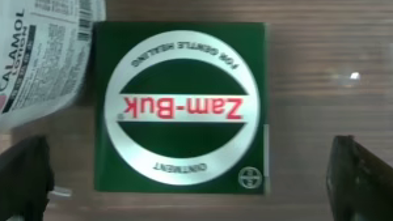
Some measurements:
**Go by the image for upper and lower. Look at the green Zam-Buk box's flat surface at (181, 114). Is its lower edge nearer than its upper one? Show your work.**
Normal (right, down, forward): x=-0.02, y=0.14, z=-0.99
Result: no

